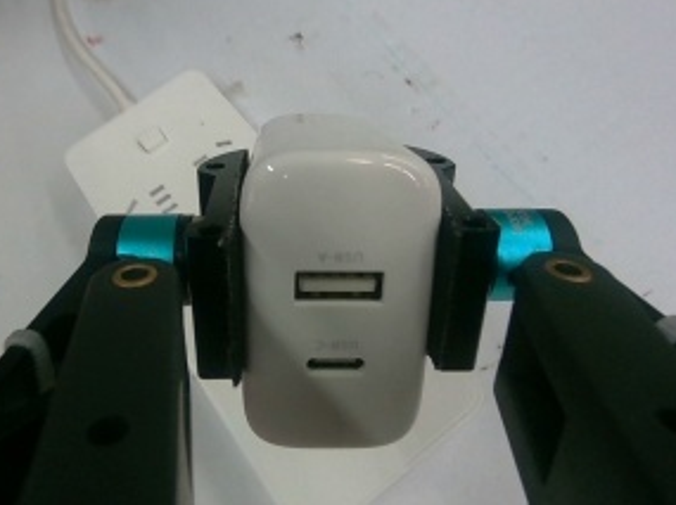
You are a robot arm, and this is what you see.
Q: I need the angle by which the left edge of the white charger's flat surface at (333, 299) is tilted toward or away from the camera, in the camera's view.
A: Toward by 5°.
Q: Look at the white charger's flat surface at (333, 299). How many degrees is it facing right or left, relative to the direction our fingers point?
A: Left by 2°.
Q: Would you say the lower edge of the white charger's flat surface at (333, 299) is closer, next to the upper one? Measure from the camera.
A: No.
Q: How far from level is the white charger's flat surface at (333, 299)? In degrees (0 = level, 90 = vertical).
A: 43°.
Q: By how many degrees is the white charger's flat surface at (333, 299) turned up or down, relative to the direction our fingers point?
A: Up by 1°.
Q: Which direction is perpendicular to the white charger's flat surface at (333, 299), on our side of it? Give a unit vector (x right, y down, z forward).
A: (0.08, 0.36, -0.93)
